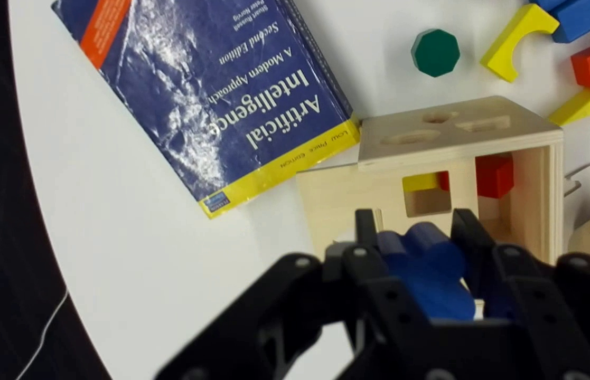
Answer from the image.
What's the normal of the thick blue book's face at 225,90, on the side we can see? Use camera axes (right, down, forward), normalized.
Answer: x=-0.18, y=0.37, z=-0.91
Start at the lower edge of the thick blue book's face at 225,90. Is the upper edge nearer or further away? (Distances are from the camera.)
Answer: Nearer
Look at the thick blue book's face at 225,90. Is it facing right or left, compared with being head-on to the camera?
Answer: Left
